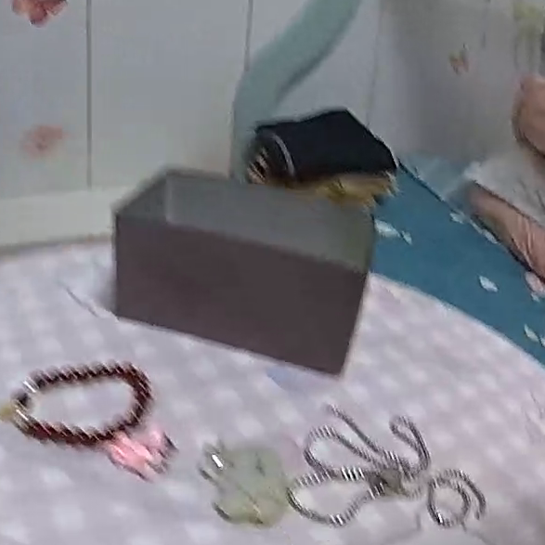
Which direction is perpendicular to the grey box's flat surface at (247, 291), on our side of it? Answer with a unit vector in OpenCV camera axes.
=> [-0.20, 0.41, -0.89]
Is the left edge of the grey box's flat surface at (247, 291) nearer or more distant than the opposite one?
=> more distant
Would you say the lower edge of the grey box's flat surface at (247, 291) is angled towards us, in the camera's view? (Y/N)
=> N
